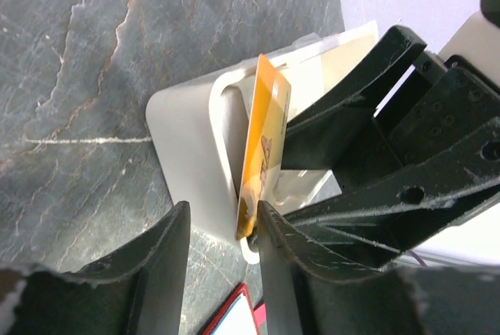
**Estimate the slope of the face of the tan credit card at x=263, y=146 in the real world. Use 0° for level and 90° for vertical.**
8 degrees

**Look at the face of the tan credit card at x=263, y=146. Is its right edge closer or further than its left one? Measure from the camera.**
further

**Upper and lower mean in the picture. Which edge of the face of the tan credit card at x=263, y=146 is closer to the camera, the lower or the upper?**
the upper edge

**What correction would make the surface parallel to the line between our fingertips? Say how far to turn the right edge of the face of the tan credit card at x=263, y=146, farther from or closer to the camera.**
turn it 56 degrees closer to the camera

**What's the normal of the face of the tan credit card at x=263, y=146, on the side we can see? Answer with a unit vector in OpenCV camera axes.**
[0.87, 0.16, -0.46]

